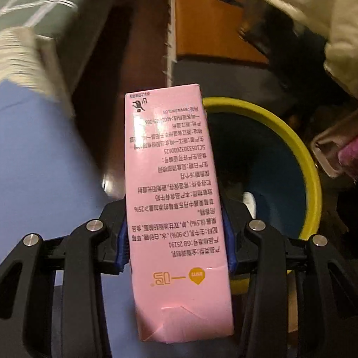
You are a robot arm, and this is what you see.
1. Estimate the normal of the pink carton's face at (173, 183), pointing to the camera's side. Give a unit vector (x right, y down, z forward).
[-0.02, -0.22, -0.98]
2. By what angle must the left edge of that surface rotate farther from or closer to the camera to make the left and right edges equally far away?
Turn it closer to the camera by 3°
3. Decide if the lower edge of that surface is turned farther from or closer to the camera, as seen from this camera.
Closer
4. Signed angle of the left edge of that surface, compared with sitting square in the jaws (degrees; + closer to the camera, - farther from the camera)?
-4
